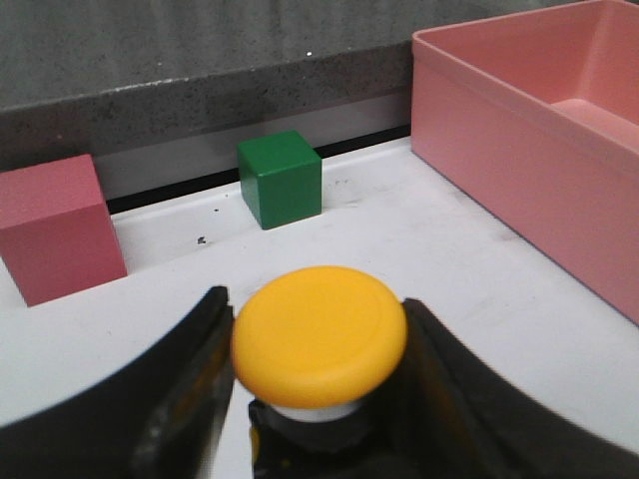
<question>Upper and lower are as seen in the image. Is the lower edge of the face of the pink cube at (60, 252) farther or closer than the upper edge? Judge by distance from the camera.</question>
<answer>Farther.</answer>
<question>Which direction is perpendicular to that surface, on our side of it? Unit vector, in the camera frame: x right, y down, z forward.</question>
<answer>x=0.45, y=0.58, z=-0.68</answer>
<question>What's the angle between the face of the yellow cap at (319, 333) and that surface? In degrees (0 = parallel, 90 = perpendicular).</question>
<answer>84°.</answer>
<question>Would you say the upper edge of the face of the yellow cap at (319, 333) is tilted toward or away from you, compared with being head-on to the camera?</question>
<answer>Away from me.</answer>
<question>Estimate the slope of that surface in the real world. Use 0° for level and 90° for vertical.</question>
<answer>6°.</answer>
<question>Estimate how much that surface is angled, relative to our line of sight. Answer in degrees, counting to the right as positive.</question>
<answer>-4</answer>
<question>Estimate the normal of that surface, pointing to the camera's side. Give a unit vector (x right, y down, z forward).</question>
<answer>x=-0.05, y=-0.82, z=-0.57</answer>
